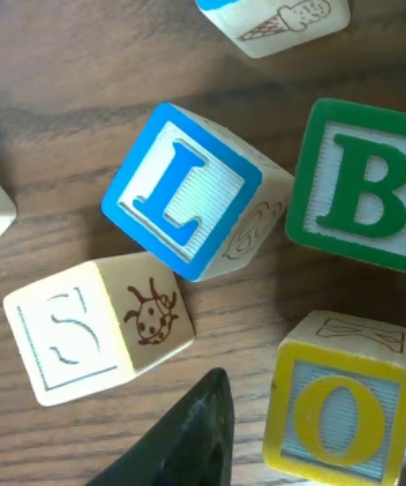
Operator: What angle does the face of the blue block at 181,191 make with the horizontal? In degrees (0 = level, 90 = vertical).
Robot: 1 deg
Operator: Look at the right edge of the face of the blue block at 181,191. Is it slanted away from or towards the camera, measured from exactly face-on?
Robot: towards
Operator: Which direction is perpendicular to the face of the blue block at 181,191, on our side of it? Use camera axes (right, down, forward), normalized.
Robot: x=-0.45, y=0.06, z=-0.89
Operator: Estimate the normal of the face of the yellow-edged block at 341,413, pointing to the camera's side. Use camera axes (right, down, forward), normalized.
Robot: x=-0.44, y=0.05, z=-0.89
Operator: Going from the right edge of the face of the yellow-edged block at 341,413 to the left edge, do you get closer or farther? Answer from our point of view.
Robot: farther
